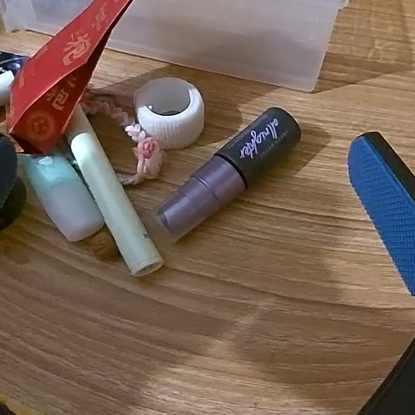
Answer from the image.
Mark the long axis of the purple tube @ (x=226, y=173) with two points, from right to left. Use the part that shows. (x=289, y=114) and (x=161, y=229)
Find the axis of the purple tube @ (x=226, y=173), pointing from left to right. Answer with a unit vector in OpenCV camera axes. (0.72, -0.66, 0.22)
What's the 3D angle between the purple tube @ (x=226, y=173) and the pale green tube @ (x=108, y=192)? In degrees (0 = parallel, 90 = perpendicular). 77 degrees
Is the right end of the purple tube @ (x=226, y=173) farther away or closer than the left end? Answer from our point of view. Farther away
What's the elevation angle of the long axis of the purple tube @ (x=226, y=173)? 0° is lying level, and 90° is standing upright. 7 degrees
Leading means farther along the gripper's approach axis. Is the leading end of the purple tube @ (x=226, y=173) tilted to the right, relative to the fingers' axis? Yes
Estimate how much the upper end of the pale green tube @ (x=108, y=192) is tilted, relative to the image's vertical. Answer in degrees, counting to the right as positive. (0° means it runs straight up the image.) -26
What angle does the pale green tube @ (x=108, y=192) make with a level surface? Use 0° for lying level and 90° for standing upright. 3 degrees
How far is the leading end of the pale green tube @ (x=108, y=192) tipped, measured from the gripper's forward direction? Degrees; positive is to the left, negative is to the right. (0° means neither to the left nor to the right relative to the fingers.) 31
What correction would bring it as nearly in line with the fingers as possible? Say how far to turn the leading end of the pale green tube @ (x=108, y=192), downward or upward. Turn it down by 24 degrees
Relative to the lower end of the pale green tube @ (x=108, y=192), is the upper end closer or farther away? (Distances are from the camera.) Farther away
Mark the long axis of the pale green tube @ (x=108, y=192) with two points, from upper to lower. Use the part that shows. (x=70, y=109) and (x=150, y=273)
